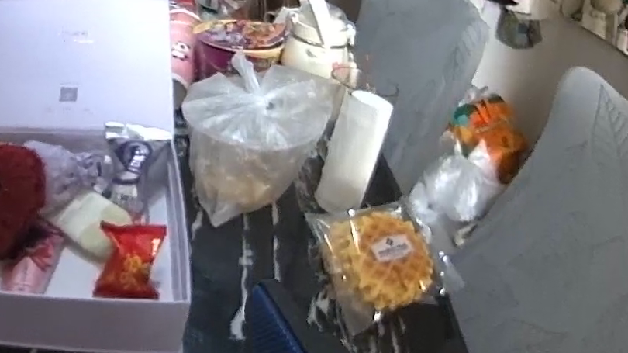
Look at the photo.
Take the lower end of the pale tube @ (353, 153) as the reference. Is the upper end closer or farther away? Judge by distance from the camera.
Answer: Closer
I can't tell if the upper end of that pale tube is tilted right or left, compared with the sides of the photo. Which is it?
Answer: Right
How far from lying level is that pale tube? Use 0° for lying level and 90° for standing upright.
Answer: 88°
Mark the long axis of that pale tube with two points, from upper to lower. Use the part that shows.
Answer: (370, 92) and (333, 214)
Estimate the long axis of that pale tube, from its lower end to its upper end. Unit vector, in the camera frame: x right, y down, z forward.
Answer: (0.25, -0.84, -0.48)
